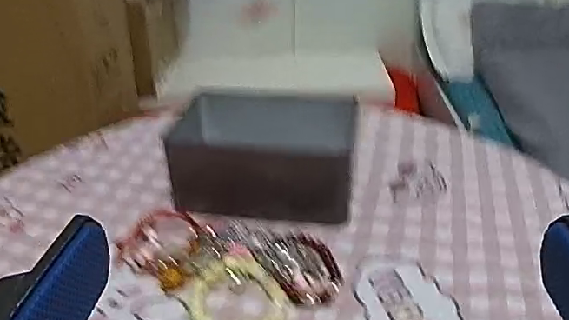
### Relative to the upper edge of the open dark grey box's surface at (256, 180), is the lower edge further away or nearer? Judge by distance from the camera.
further away

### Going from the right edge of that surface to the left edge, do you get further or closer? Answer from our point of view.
further

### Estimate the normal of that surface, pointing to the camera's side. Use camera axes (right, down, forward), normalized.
(-0.18, 0.50, -0.84)

